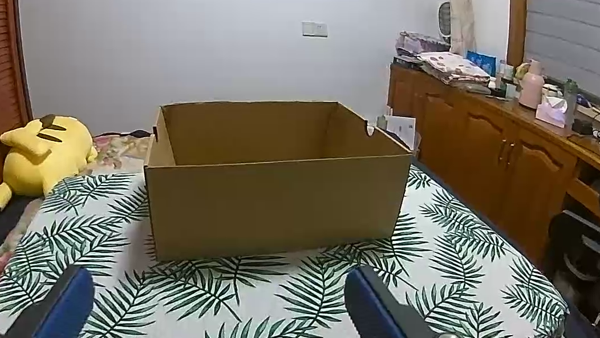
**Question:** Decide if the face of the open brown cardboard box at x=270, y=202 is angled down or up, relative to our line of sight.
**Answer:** down

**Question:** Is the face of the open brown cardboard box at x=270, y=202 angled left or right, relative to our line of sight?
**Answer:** right

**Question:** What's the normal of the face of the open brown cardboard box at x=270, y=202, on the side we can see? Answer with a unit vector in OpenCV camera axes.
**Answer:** (0.30, 0.47, -0.83)

